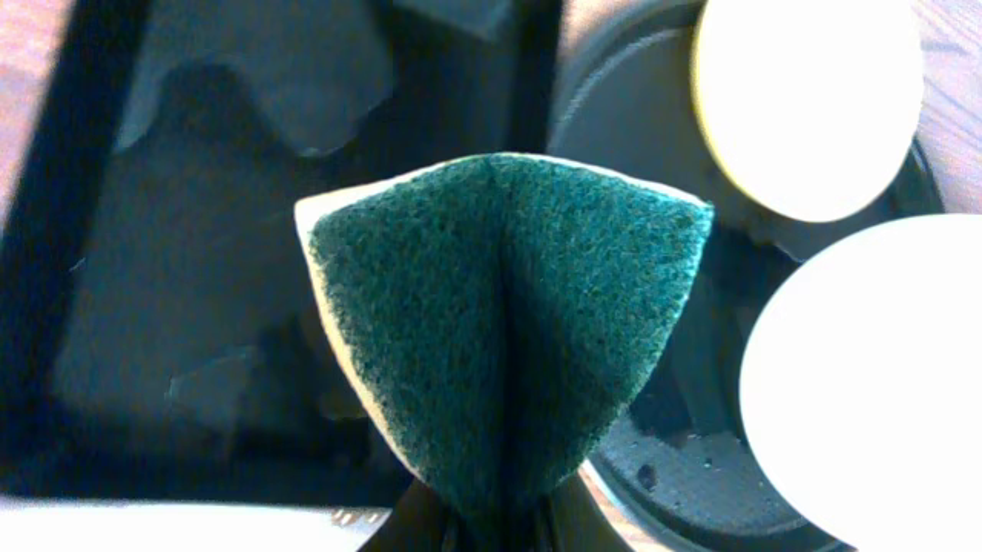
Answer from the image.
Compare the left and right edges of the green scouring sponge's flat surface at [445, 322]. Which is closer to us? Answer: the left edge
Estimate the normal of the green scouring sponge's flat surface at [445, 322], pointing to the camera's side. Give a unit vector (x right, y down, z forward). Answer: [0.46, -0.10, -0.88]
